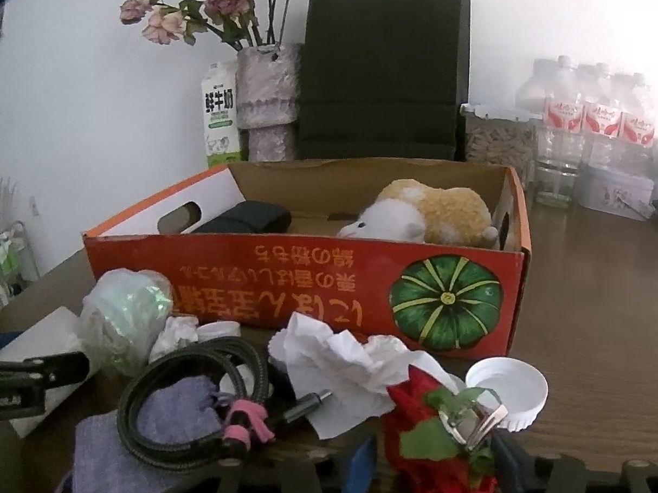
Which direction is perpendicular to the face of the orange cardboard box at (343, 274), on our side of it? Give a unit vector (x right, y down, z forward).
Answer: x=-0.35, y=0.41, z=-0.84
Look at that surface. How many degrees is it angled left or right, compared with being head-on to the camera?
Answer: Left by 21 deg
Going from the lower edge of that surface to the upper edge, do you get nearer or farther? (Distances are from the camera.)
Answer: Nearer
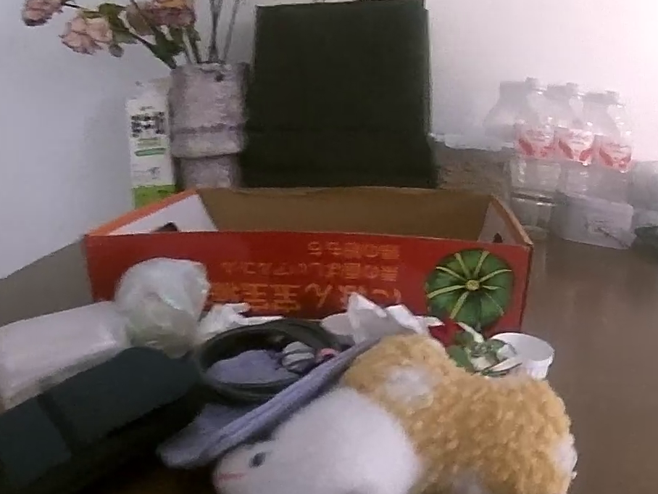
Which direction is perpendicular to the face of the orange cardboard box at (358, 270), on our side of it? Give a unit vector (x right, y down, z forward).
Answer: x=-0.18, y=0.26, z=-0.95
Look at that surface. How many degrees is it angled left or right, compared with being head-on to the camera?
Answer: Left by 8 deg
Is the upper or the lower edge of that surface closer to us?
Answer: Upper
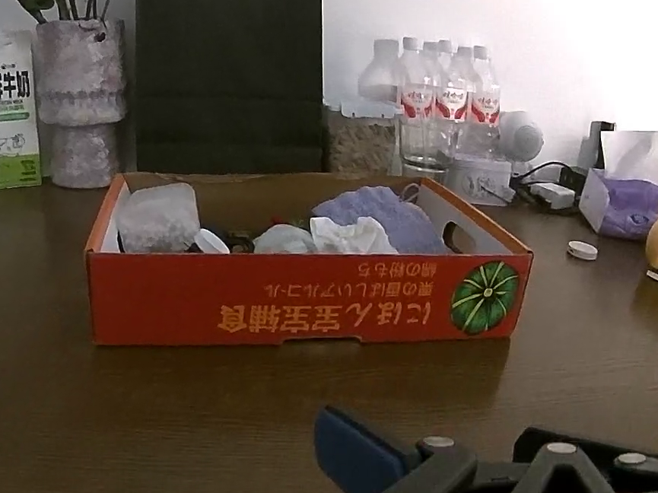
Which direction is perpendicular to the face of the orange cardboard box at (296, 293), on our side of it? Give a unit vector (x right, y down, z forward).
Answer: x=0.23, y=0.40, z=-0.89
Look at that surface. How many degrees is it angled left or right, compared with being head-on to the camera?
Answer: Right by 11 deg
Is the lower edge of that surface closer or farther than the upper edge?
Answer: Farther
